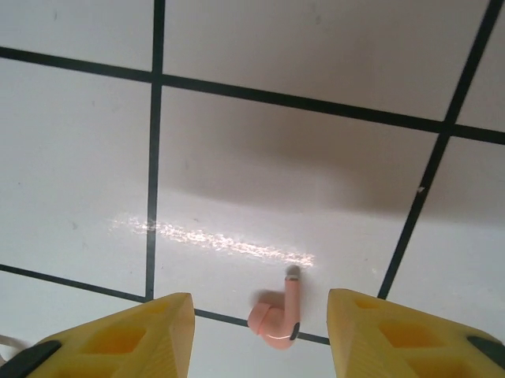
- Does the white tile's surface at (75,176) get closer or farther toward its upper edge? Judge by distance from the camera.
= Closer.
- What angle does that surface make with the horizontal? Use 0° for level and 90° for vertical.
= 0°.
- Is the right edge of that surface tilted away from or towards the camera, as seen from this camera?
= Towards the camera.
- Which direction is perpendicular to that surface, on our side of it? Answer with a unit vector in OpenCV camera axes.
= (-0.14, 0.35, -0.93)
